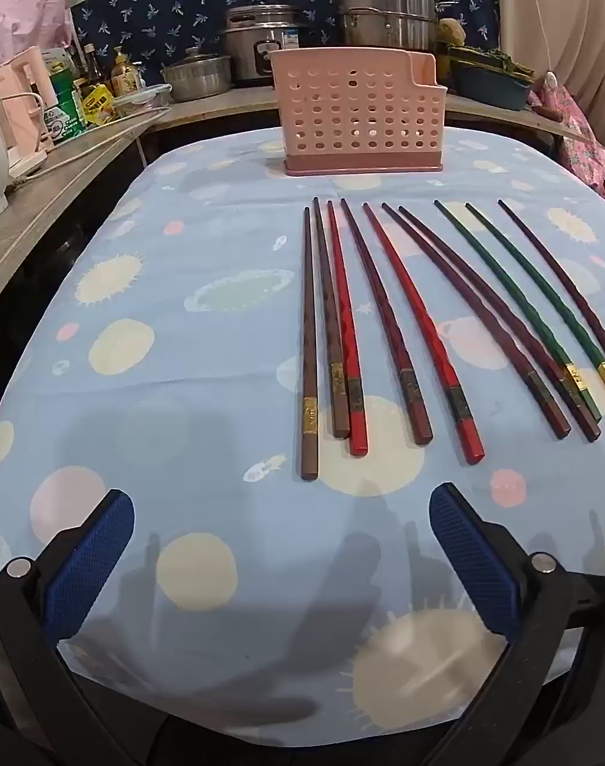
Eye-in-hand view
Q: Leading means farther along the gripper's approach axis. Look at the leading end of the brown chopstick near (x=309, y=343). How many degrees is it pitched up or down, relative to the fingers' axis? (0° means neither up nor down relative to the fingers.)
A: up by 38 degrees
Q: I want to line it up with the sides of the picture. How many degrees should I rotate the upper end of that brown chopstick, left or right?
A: turn it right by 1 degree
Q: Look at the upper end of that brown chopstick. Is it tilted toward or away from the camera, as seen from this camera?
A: away
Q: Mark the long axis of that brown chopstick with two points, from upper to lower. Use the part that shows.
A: (x=306, y=207) and (x=309, y=480)
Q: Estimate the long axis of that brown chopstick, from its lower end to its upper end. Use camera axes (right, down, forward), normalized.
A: (0.01, -0.81, 0.59)
